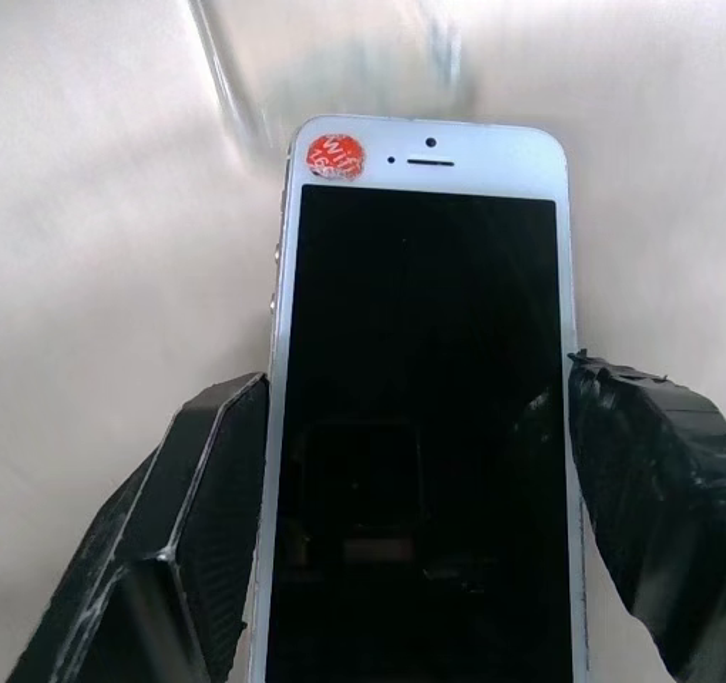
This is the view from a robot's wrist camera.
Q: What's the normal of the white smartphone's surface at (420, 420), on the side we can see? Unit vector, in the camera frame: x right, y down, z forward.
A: [0.07, -0.28, -0.96]
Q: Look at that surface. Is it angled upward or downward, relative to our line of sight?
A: upward
